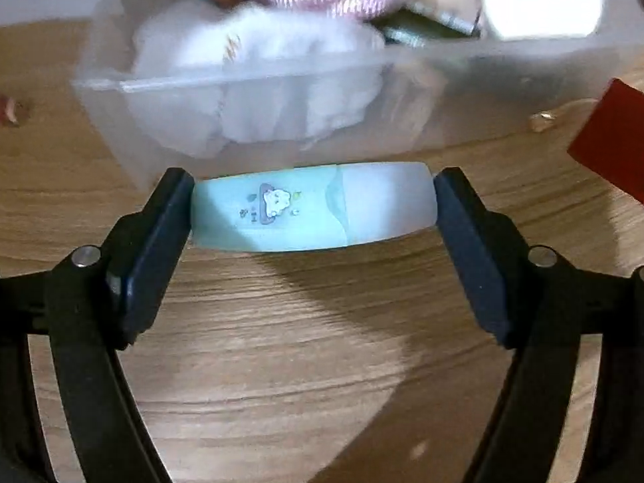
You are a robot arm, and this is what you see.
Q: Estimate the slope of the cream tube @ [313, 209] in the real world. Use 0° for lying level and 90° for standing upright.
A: 4°
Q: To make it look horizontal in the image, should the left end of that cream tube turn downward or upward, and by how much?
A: turn it 5° up
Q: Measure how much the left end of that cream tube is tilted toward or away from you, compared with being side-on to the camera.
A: 1° toward
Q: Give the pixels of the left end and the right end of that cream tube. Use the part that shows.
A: [190, 215] and [435, 194]
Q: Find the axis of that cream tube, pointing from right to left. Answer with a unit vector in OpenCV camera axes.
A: (-1.00, 0.09, -0.02)
